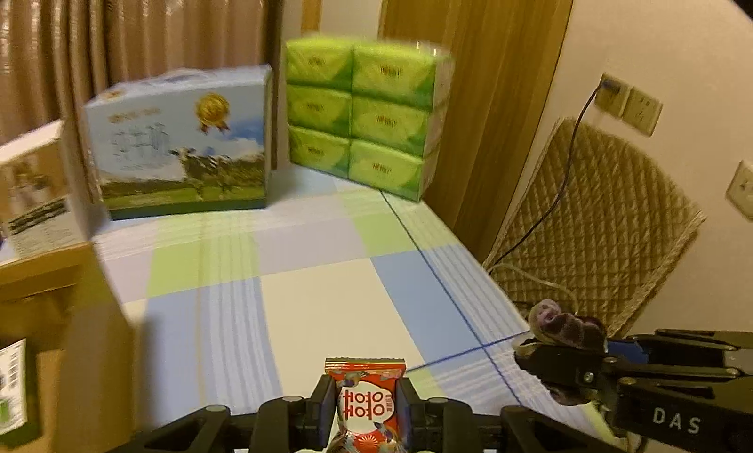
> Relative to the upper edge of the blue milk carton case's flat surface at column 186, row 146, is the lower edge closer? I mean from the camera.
Nope.
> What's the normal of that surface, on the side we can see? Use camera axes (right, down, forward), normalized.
x=0.21, y=0.55, z=-0.81
